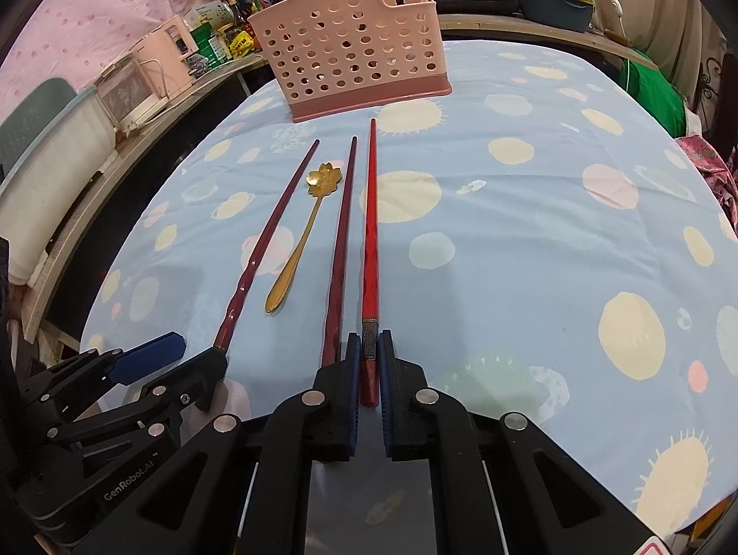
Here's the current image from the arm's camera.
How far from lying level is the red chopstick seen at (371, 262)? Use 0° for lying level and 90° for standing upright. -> 1°.
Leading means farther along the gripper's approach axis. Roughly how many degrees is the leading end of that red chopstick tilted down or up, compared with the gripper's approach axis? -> 41° up.
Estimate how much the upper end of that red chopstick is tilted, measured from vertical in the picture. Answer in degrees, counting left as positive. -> -1
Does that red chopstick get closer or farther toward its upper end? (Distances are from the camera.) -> Farther.
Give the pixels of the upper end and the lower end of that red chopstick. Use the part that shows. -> (372, 118) and (369, 406)
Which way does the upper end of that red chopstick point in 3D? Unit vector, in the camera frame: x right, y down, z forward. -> (0.01, -0.84, 0.55)
